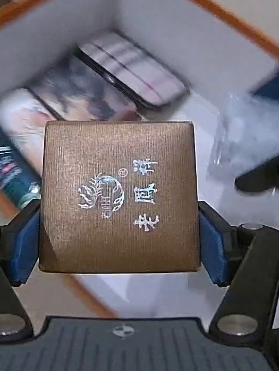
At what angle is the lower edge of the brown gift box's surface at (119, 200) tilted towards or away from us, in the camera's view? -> Towards us by 9°.
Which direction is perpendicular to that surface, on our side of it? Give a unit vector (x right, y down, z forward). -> (0.02, -0.19, -0.98)
